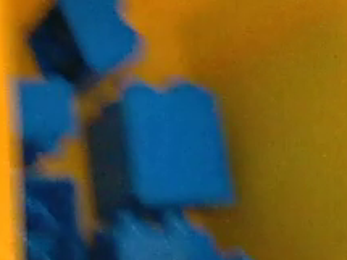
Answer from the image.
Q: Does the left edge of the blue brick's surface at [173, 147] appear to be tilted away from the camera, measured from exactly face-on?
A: nope
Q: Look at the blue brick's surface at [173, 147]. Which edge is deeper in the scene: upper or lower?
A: upper
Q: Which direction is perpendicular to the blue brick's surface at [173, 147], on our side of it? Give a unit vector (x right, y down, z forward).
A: [0.50, -0.33, -0.80]
